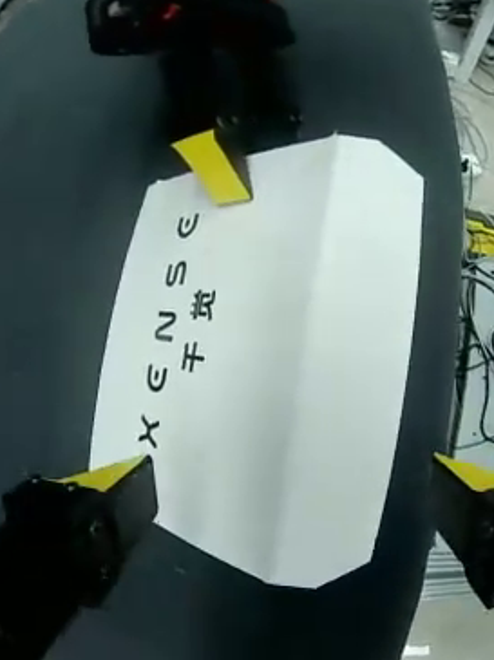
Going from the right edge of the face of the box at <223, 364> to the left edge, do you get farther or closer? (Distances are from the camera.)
farther
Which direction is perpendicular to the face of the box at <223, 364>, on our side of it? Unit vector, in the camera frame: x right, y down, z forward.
[-0.59, -0.19, -0.79]
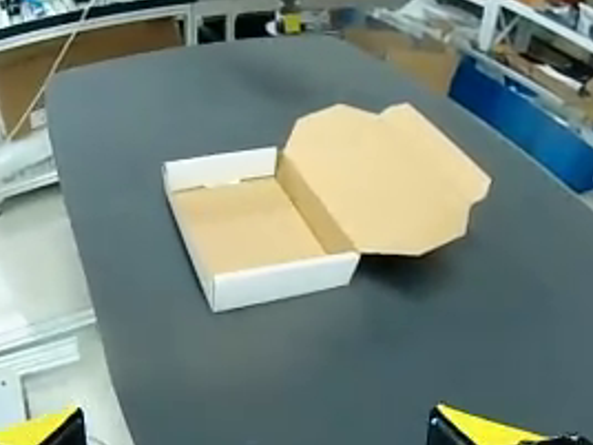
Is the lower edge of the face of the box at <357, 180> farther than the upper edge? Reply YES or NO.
NO
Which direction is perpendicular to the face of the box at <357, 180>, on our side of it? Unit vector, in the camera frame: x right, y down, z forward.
[-0.15, -0.68, -0.72]
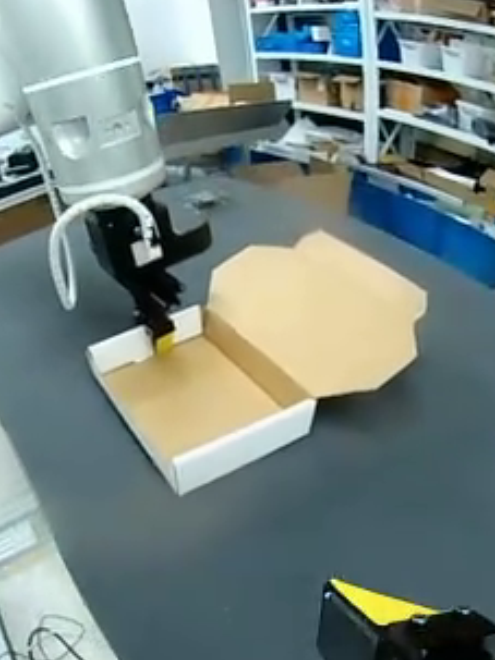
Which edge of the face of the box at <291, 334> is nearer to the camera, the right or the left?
the right edge
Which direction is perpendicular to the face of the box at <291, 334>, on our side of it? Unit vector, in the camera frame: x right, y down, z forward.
[-0.24, -0.68, -0.69]
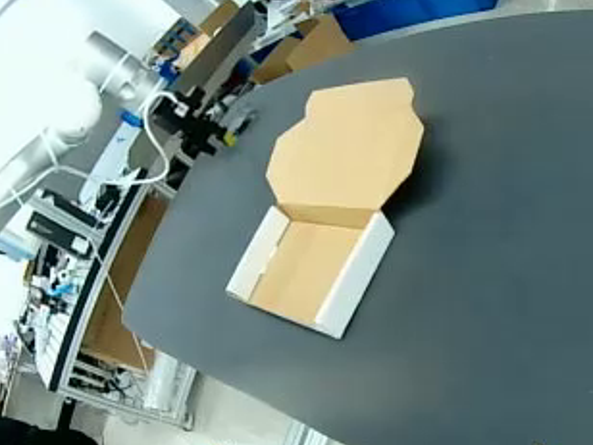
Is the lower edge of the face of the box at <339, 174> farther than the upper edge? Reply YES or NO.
NO
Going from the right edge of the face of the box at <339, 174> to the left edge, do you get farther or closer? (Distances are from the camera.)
farther
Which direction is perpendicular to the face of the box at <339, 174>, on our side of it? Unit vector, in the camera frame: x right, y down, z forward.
[-0.73, -0.27, -0.63]
